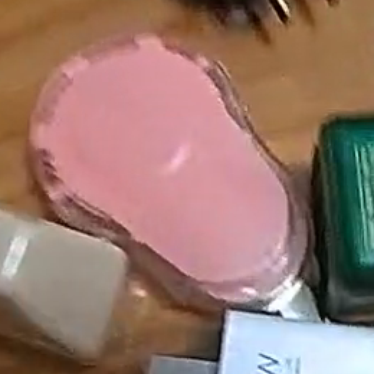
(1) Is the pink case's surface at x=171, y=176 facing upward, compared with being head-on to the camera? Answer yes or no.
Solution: yes
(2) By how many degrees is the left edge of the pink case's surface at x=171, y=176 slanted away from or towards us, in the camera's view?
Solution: away by 5°
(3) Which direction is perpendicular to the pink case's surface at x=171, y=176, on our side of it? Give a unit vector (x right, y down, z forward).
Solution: [-0.07, -0.27, -0.96]
